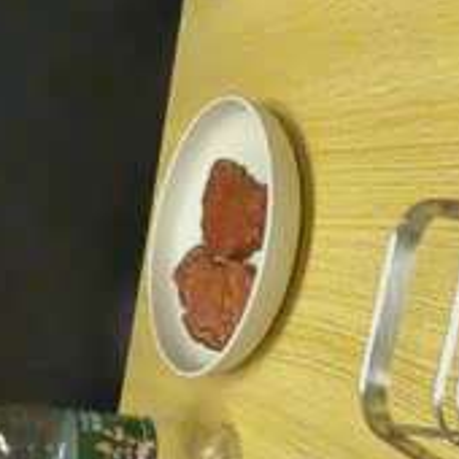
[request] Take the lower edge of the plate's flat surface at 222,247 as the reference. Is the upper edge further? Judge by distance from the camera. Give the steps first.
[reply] Normal (right, down, forward): [-0.88, -0.17, -0.43]
Result: Yes
